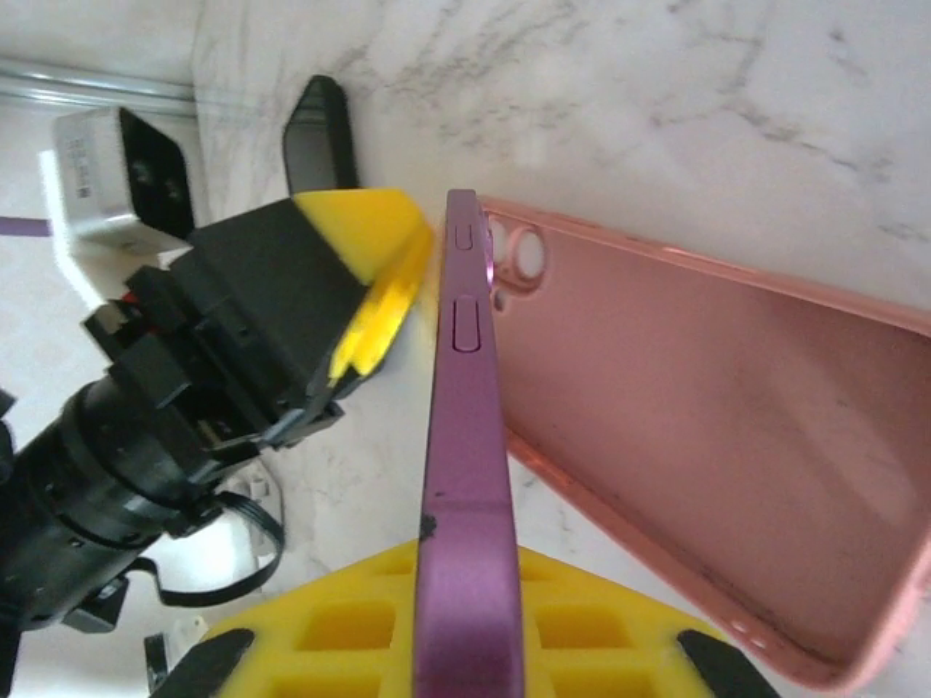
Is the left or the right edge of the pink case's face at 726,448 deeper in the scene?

The left edge.

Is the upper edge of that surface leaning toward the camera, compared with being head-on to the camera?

Yes.

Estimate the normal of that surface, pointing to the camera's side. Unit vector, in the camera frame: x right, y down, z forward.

x=-0.83, y=0.09, z=-0.55

